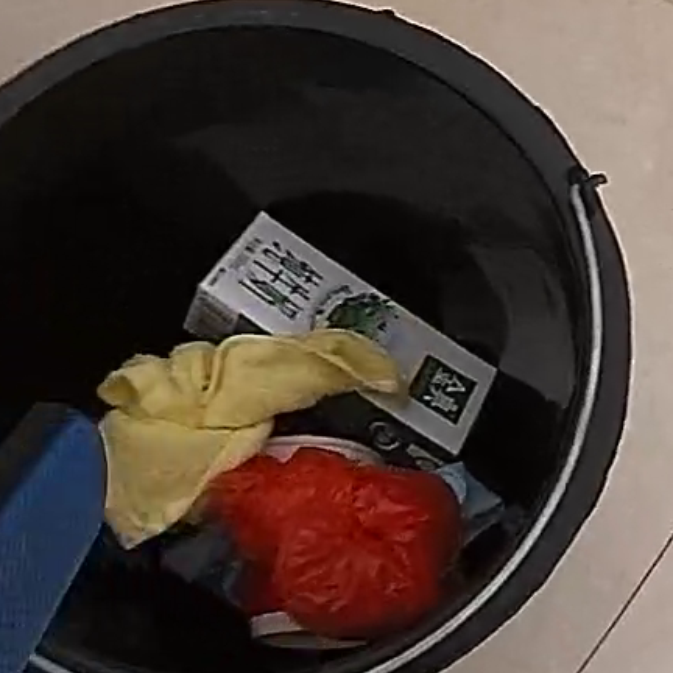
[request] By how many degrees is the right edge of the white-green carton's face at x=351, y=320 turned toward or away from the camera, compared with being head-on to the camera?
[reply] 24 deg away from the camera
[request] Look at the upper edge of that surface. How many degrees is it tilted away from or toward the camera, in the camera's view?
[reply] 32 deg away from the camera
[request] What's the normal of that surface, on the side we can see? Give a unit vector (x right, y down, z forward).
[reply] x=0.34, y=-0.48, z=-0.81
